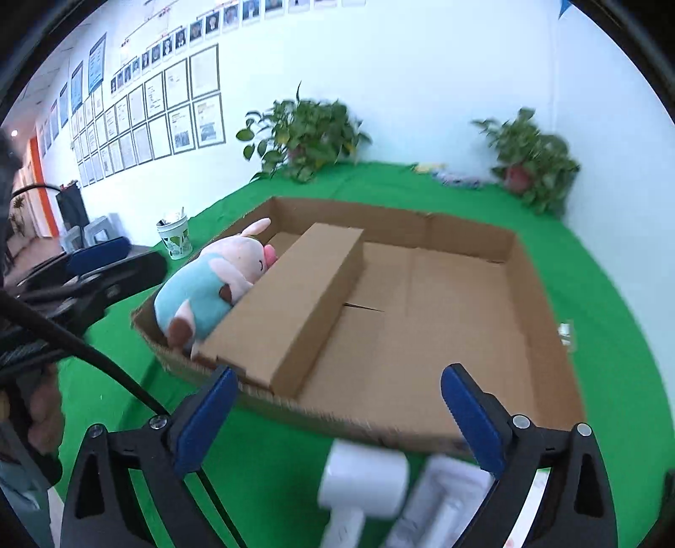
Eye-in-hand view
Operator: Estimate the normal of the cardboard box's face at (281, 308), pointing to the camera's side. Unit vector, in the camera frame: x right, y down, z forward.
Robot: (0.02, -0.81, -0.59)
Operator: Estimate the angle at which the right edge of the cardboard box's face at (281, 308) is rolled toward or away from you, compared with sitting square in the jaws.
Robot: Away by 1 degree
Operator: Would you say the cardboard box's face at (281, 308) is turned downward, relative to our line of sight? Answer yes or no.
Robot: No
